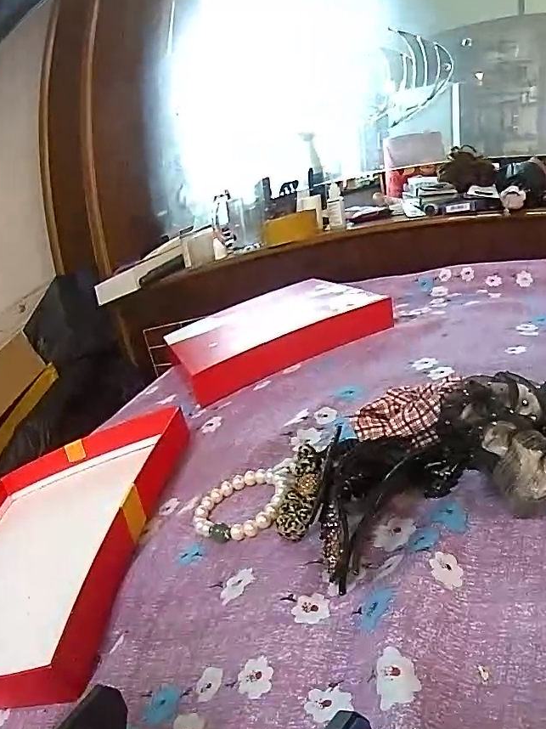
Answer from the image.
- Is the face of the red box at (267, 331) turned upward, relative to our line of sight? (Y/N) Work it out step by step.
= Normal (right, down, forward): (-0.25, -0.91, -0.33)
Result: Y
